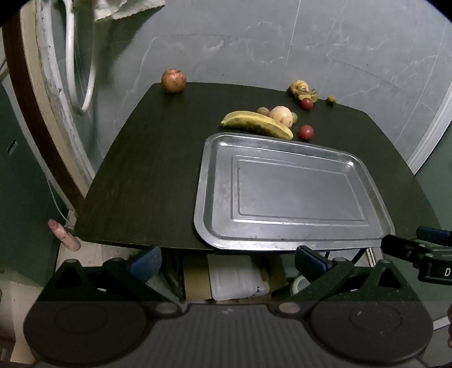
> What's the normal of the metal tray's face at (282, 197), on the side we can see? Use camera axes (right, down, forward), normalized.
(0.10, -0.65, -0.76)
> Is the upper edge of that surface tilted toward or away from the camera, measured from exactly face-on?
away
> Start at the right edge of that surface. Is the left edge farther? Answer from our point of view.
no
